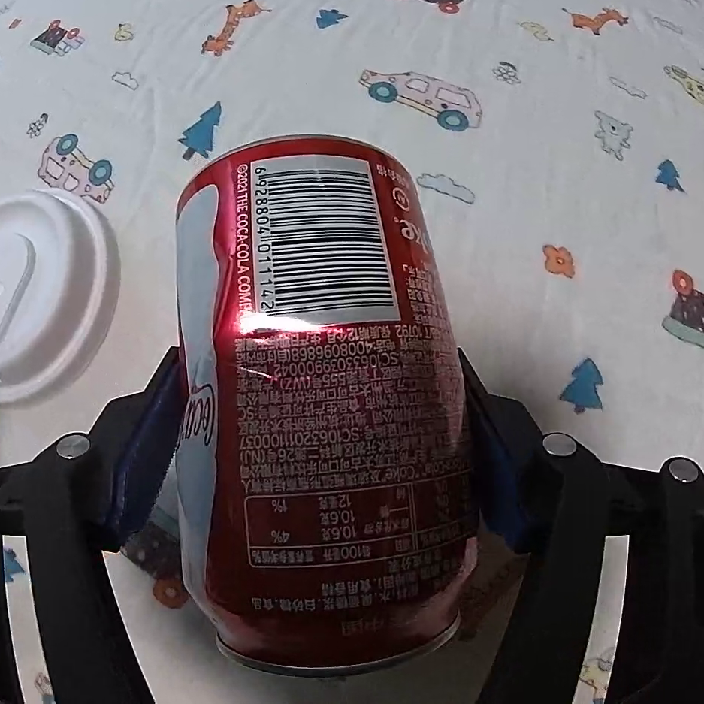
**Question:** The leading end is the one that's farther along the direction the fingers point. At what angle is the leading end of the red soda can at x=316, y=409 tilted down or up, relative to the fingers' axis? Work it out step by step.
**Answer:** Ends: upper x=297, y=136; lower x=336, y=675
Axis, lower to upper (right, down, forward): [-0.10, -0.97, 0.23]
Fingers: [-0.08, -0.48, 0.87]
Result: 48 degrees up

